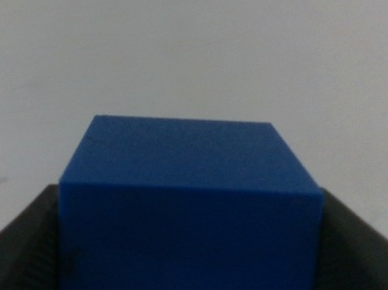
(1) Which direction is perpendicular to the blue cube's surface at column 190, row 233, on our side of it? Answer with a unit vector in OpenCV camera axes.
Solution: [0.11, 0.20, -0.97]
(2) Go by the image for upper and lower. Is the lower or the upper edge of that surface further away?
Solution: lower
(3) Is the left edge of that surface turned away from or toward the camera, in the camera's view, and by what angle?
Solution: toward by 6°
